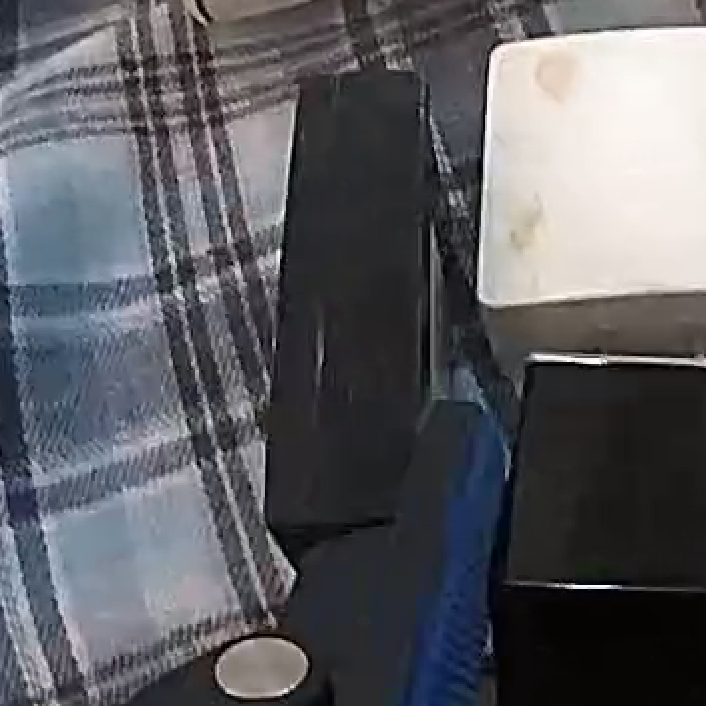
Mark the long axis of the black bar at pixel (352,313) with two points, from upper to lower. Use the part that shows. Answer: (368,66) and (343,559)
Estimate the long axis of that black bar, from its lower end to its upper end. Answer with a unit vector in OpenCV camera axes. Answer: x=0.05, y=-0.87, z=0.49
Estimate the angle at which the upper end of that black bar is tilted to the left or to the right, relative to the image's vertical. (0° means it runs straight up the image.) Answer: 3 degrees right
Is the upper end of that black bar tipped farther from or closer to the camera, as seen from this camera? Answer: Farther
